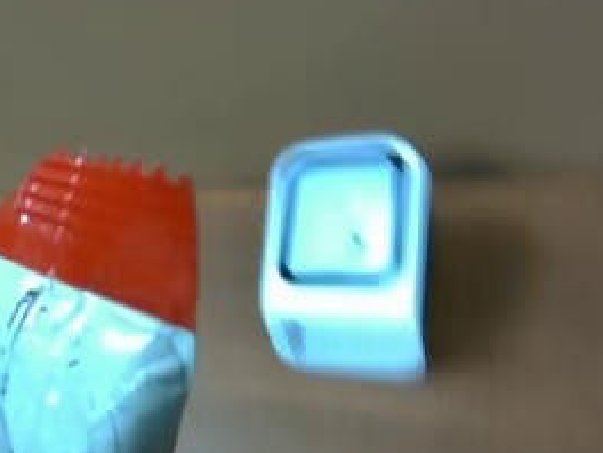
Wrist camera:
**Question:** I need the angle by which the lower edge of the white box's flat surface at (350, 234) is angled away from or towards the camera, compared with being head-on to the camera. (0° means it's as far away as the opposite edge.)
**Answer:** 21 degrees towards

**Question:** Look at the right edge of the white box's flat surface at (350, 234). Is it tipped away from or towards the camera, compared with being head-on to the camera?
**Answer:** Towards

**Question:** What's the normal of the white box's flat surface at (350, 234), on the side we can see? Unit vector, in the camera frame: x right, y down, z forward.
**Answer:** (-0.27, -0.35, -0.89)

